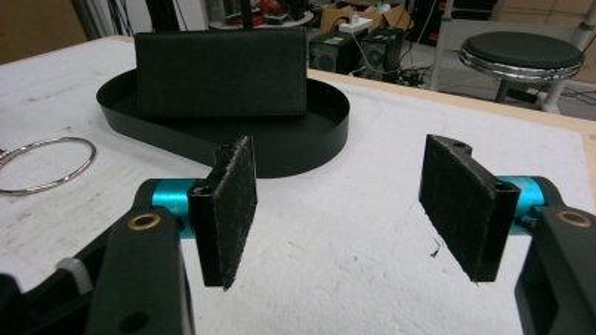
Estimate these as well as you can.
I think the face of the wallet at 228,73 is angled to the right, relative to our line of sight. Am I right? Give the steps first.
Normal (right, down, forward): [-0.10, 0.05, -0.99]
Result: Nope.
